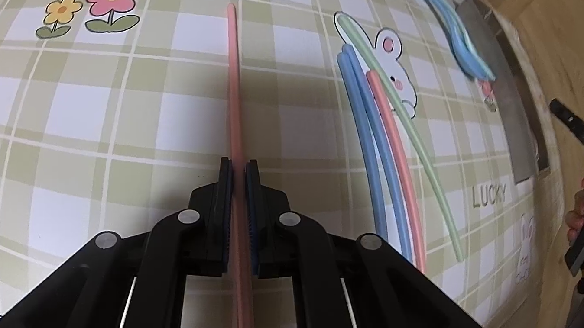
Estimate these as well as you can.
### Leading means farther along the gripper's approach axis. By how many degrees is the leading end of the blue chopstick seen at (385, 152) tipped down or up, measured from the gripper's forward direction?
50 degrees up

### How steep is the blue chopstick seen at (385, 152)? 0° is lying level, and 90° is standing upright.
1 degree

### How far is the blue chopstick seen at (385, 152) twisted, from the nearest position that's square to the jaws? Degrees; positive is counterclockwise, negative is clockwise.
12

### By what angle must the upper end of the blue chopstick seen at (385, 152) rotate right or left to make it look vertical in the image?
turn it 16 degrees right

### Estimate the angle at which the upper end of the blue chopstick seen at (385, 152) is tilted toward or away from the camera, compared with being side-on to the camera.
5 degrees away from the camera

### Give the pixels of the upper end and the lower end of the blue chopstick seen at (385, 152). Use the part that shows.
(346, 43) and (408, 264)

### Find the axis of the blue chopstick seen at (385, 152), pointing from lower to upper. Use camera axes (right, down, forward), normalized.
x=-0.22, y=-0.97, z=0.13

